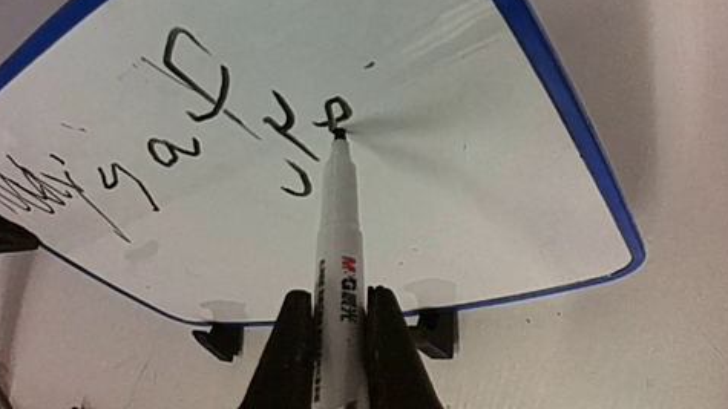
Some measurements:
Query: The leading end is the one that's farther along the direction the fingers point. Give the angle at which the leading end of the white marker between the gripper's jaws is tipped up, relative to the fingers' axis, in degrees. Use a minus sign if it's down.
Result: -6
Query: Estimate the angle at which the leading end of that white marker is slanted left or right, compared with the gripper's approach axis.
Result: 0°.
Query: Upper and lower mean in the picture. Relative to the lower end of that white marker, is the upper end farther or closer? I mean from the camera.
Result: Farther.
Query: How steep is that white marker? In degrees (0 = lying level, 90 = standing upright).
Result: 28°.
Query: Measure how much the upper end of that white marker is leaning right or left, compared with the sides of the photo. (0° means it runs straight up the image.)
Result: 1° left.
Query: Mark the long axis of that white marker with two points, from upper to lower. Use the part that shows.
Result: <339, 129> and <343, 408>
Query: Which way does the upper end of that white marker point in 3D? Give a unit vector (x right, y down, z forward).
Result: (-0.05, -0.61, 0.79)
